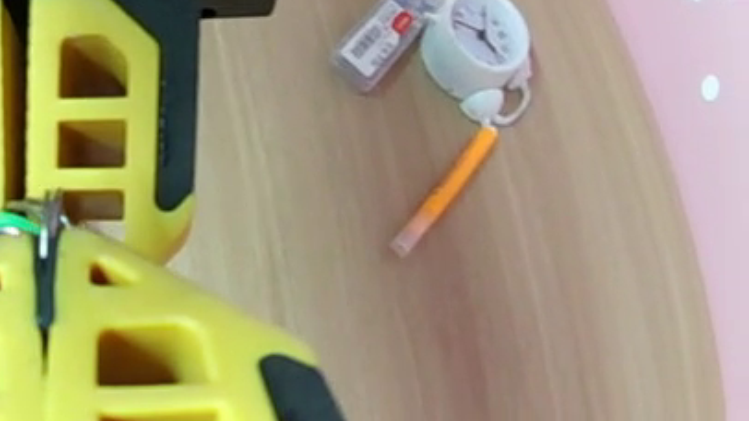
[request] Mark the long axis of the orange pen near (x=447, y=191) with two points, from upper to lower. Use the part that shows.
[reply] (x=494, y=127) and (x=396, y=253)
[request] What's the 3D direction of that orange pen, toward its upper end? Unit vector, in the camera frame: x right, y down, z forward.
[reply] [0.57, -0.63, 0.52]
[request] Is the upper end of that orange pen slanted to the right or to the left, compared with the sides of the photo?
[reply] right
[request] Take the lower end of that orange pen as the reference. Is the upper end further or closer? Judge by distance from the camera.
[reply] further
